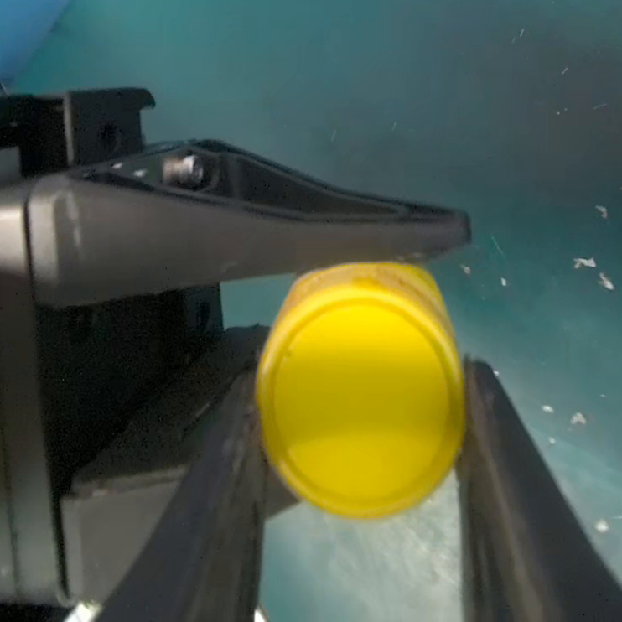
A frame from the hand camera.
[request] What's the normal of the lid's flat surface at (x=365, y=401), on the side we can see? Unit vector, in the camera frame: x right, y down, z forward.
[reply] x=-0.12, y=0.32, z=-0.94
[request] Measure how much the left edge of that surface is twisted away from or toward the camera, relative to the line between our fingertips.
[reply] Away by 3 degrees.
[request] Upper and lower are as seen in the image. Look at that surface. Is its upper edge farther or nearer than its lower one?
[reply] Nearer.
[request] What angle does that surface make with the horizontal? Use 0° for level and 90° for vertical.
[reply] 35 degrees.
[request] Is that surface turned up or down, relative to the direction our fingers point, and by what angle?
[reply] Up by 28 degrees.
